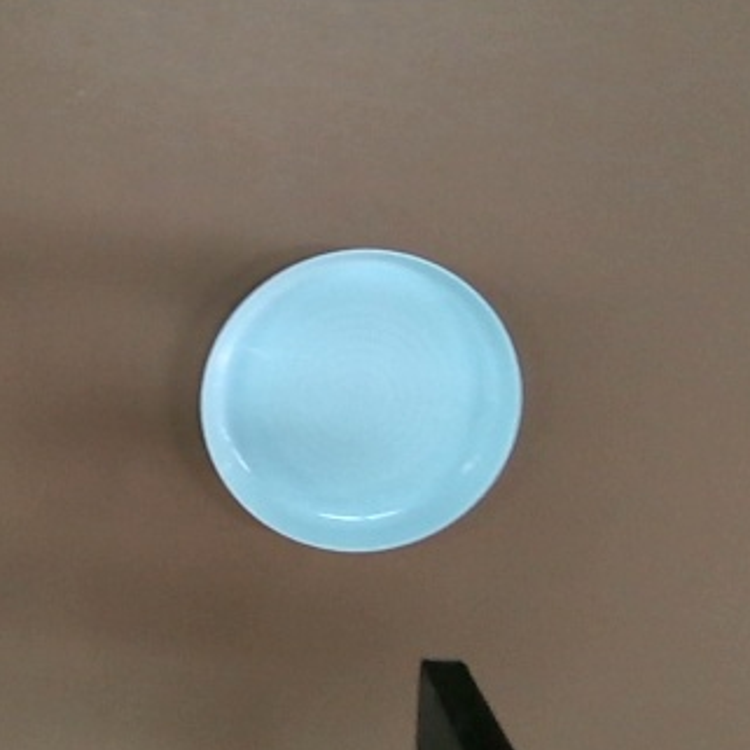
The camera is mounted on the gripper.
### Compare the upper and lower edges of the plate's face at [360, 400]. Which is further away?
lower

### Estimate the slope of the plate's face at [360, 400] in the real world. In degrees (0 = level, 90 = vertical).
3°

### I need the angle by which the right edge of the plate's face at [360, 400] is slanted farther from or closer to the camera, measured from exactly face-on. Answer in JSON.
{"direction": "farther", "degrees": 9}

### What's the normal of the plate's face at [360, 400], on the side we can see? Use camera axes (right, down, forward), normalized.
[0.16, 0.24, -0.96]

